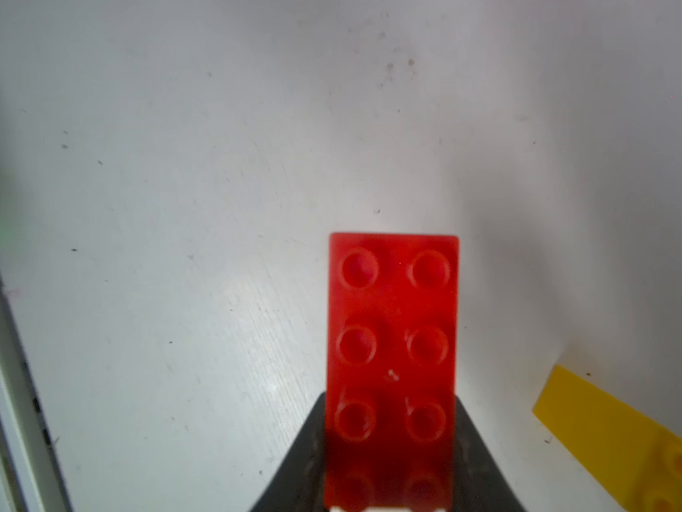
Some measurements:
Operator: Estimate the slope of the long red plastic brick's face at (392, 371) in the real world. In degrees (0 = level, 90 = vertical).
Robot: 5°.
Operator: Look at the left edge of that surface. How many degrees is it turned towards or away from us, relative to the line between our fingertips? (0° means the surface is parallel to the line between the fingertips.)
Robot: 0°.
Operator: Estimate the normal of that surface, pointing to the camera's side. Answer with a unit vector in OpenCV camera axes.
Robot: (-0.14, 0.05, -0.99)
